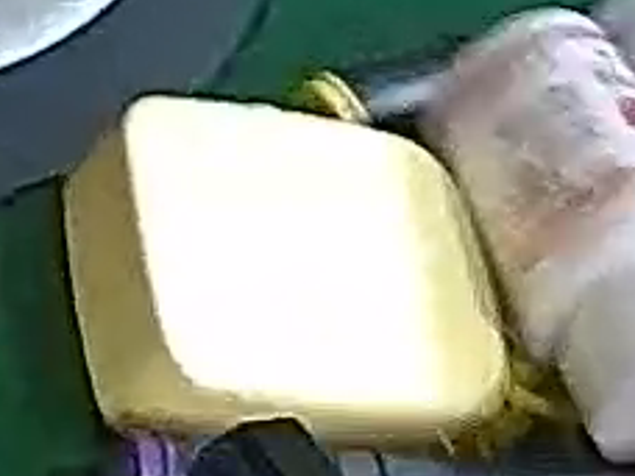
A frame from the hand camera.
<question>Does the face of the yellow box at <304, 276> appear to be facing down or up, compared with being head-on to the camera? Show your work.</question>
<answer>Normal (right, down, forward): (0.55, -0.48, -0.69)
Result: Up.</answer>
